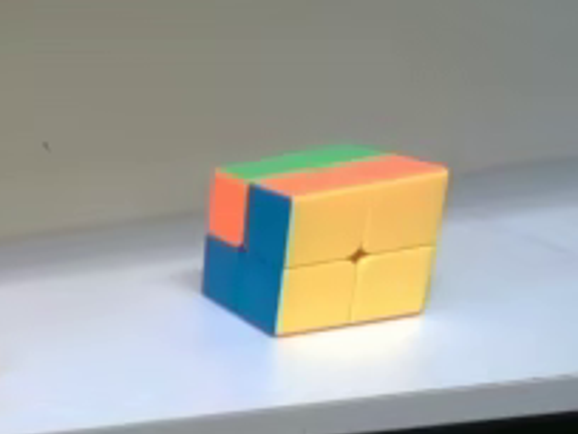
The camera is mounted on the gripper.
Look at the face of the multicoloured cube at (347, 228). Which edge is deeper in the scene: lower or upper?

Lower.

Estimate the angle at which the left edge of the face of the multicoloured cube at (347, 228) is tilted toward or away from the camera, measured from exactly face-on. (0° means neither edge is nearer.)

Toward by 32 deg.

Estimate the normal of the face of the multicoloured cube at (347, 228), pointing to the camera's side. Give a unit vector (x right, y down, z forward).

[0.47, 0.29, -0.83]

